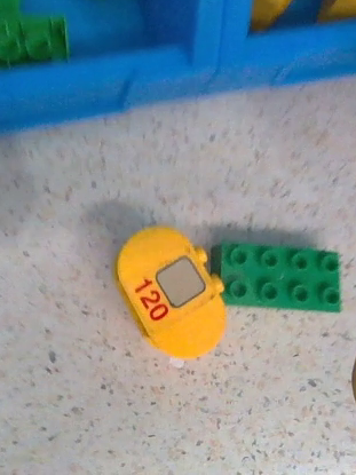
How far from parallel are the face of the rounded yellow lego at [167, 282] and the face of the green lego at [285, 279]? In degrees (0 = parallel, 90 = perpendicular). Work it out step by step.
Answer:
Normal (right, down, forward): x=0.21, y=-0.15, z=-0.97
Other normal: x=0.21, y=-0.21, z=-0.96
Result: 3 deg.
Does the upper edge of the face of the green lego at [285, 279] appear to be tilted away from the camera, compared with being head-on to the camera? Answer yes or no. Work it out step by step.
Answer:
Normal (right, down, forward): x=0.21, y=-0.21, z=-0.96
Result: Yes.
